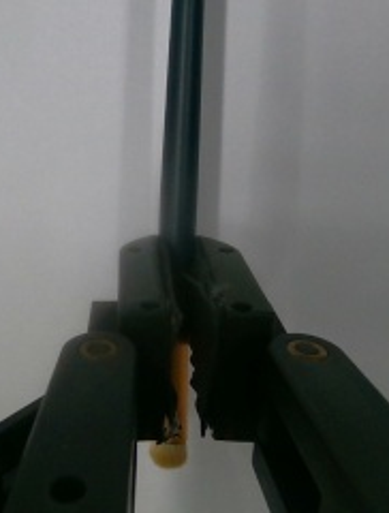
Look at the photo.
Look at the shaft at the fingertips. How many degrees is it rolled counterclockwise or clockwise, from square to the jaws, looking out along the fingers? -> CW by 1 degree
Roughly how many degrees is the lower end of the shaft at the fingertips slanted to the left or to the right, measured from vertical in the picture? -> left by 2 degrees
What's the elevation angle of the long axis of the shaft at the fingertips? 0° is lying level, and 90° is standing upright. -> 2 degrees
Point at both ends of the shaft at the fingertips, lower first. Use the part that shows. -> x=176, y=270 and x=188, y=0
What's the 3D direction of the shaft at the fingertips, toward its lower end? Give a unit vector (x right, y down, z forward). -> x=-0.05, y=0.99, z=0.12
